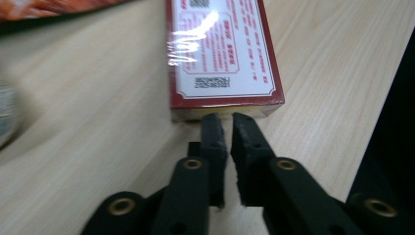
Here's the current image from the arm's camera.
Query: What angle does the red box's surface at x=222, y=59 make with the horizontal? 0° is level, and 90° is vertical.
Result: 1°
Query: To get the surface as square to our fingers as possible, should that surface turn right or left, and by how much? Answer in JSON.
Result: {"turn": "left", "degrees": 9}
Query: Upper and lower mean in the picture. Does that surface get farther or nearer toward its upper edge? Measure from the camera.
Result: farther
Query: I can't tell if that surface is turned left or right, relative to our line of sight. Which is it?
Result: right
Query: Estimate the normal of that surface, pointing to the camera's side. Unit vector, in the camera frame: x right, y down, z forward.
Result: x=0.13, y=-0.28, z=-0.95
